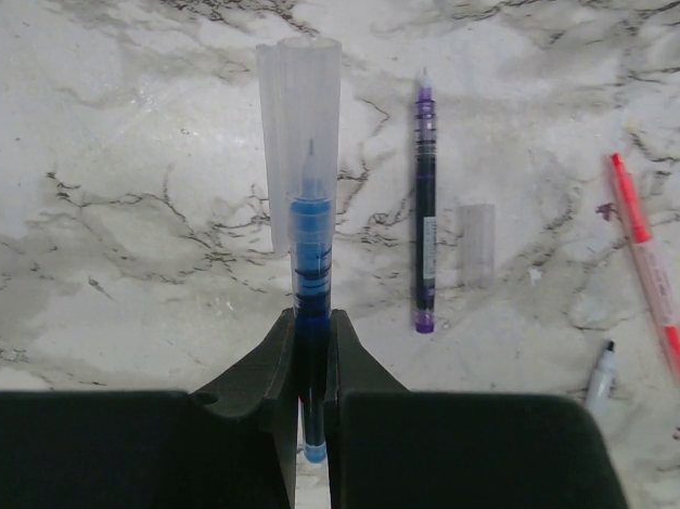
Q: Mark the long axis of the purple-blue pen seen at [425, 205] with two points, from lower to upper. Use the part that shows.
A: [424, 333] and [425, 68]
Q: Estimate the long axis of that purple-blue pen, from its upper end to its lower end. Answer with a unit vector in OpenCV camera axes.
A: [0.04, 0.98, 0.19]
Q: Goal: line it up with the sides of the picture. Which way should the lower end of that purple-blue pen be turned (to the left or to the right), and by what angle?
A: 0°
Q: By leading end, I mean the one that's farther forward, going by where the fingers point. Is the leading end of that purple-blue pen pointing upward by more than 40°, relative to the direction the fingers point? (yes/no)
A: yes
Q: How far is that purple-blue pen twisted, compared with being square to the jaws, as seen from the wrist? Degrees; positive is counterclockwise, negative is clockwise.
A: 3
